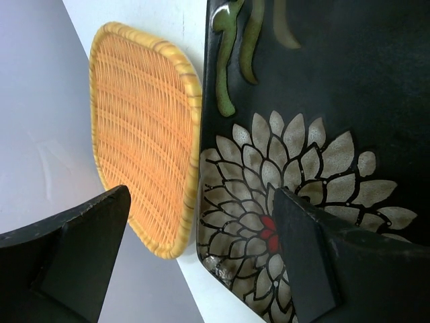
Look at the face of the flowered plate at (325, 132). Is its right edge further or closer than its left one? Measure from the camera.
Closer.

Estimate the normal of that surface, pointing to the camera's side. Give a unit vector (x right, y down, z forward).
[-0.69, 0.21, -0.69]

